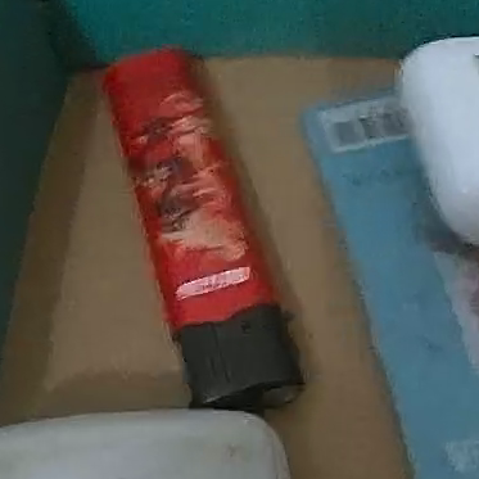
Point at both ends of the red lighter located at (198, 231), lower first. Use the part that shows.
(251, 413) and (139, 53)
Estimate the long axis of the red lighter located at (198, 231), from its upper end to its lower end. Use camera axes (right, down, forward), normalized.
(0.26, 0.83, -0.49)
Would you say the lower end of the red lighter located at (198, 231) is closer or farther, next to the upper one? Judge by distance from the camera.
closer
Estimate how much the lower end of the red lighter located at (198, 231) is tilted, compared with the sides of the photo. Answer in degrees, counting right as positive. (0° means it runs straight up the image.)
17
